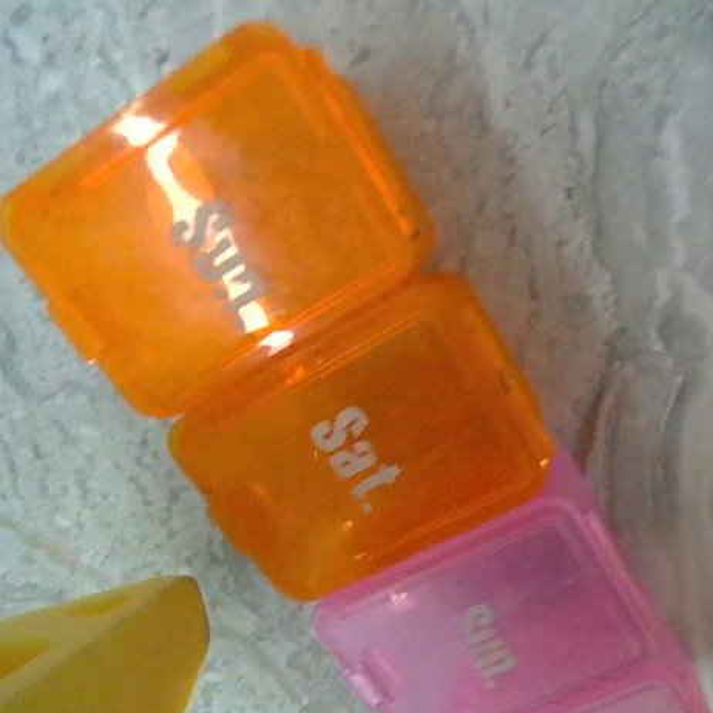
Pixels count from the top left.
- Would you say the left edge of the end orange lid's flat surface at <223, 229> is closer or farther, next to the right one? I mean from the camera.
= Farther
